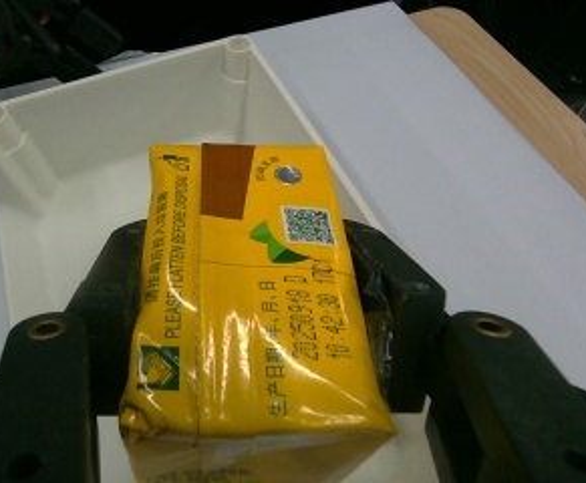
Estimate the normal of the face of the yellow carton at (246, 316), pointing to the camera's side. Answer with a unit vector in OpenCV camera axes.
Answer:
[0.17, -0.54, -0.83]
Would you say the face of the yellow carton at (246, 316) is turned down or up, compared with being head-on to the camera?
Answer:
up
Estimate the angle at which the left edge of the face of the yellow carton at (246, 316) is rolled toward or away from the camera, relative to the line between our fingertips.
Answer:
toward by 1 degree
